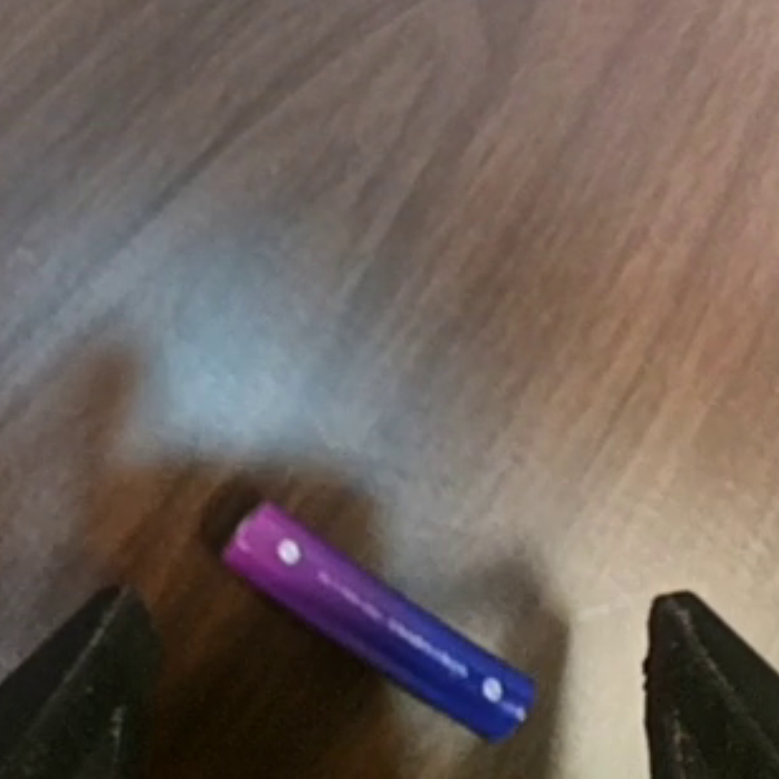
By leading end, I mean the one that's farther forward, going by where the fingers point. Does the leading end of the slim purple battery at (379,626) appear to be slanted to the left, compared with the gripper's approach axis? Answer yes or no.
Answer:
yes
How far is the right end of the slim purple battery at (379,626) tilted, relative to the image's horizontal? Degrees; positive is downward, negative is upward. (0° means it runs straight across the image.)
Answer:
34
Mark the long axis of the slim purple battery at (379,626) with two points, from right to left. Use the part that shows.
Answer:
(524,720) and (239,524)
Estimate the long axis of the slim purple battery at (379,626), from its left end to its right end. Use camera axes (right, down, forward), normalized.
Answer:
(0.80, 0.60, 0.03)
